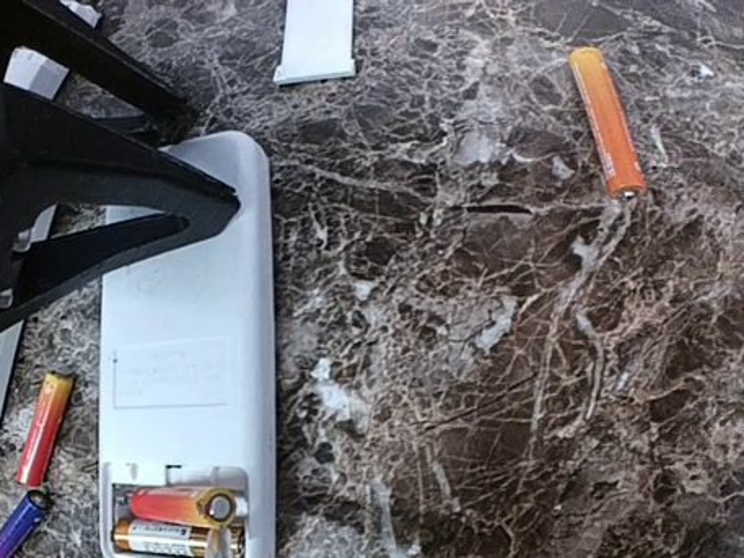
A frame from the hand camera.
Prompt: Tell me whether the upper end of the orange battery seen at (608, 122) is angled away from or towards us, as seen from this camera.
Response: away from us

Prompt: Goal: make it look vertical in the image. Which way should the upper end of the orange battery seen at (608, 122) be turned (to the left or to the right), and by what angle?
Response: turn it to the right by 18 degrees

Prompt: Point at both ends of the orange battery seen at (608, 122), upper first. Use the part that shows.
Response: (581, 48) and (630, 197)

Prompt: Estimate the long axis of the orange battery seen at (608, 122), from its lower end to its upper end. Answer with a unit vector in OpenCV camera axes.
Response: (-0.09, -0.96, 0.28)

